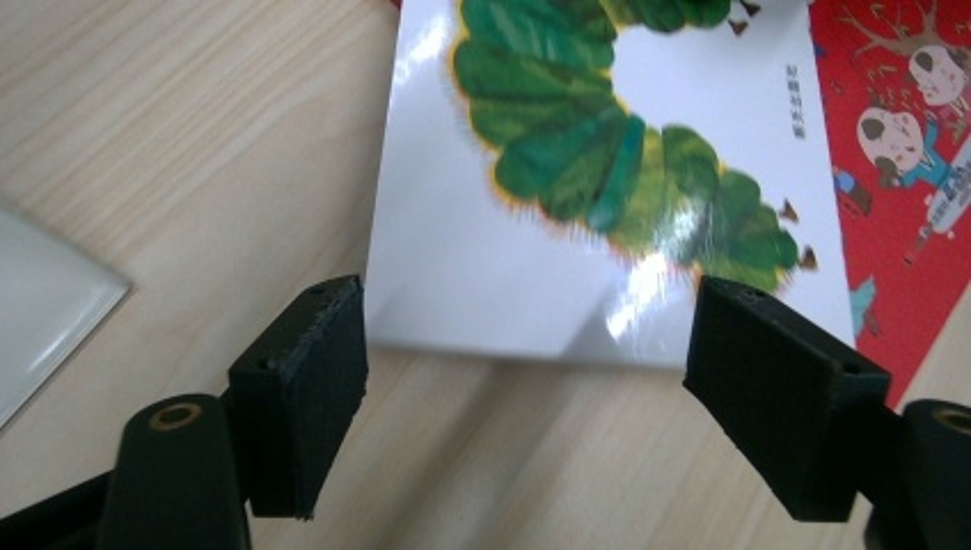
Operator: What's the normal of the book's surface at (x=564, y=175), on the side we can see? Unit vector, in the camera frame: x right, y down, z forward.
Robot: [0.18, -0.19, -0.96]
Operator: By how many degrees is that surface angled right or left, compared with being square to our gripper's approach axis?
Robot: 12 deg right
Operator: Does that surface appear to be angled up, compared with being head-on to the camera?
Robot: yes
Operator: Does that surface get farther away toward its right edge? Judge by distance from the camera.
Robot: yes
